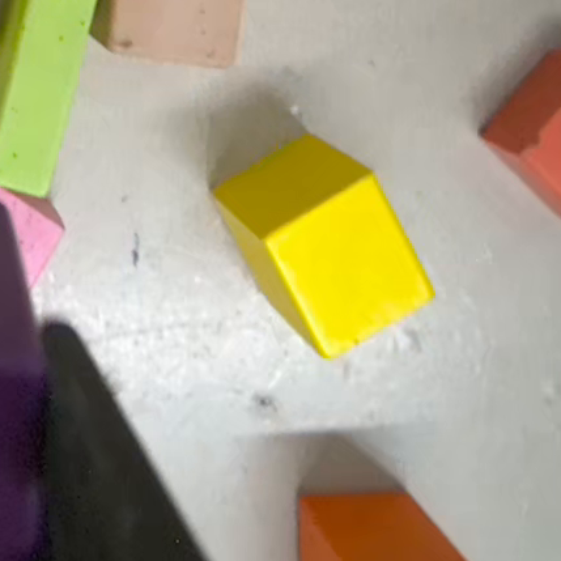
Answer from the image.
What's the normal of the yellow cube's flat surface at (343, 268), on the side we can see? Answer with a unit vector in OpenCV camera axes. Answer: x=0.38, y=0.39, z=-0.84
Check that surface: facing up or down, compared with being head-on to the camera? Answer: down
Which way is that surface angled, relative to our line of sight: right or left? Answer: right
